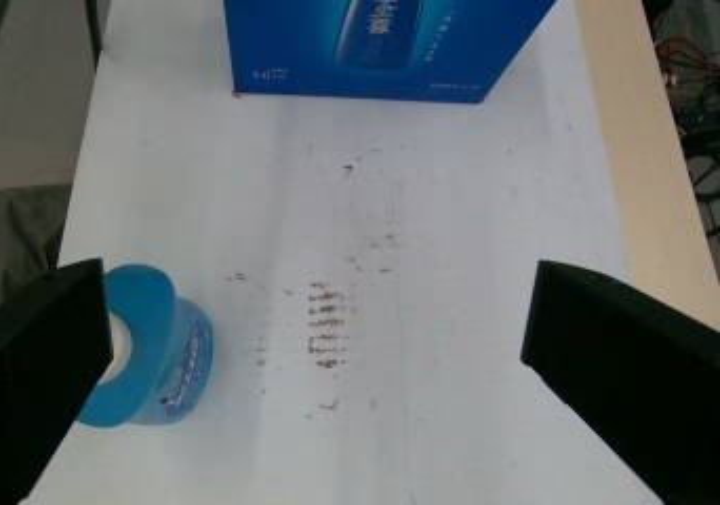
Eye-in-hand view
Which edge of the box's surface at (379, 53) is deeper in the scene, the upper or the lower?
lower
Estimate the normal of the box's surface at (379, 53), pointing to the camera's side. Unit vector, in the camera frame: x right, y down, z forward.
[0.00, 0.95, -0.32]
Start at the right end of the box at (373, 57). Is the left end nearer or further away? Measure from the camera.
nearer
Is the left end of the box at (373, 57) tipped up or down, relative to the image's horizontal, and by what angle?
2° up
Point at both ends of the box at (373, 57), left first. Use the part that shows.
(225, 52) and (538, 64)
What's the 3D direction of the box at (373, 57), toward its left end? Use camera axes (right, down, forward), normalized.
[-0.99, -0.05, -0.15]
